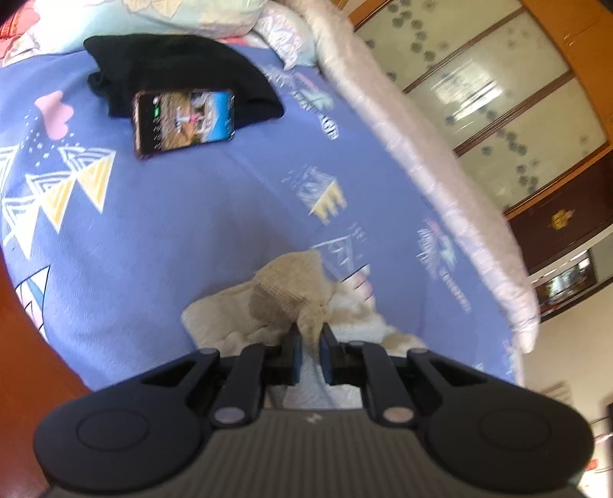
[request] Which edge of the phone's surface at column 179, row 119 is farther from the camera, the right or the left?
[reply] The right edge
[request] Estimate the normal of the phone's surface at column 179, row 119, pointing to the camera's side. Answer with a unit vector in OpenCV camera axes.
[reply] (0.88, 0.22, -0.41)
